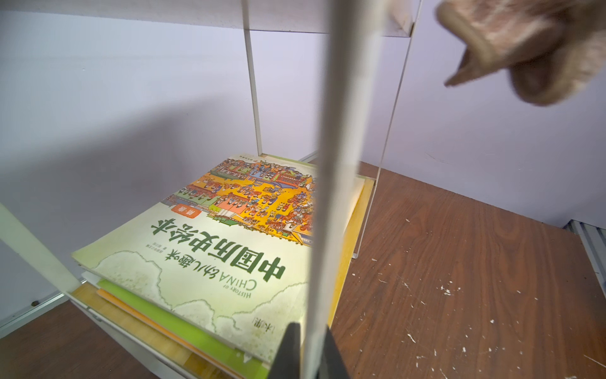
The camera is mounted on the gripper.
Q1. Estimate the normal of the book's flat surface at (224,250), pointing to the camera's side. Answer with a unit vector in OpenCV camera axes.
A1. [0.02, -0.81, -0.59]

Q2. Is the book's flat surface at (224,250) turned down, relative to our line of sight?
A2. no

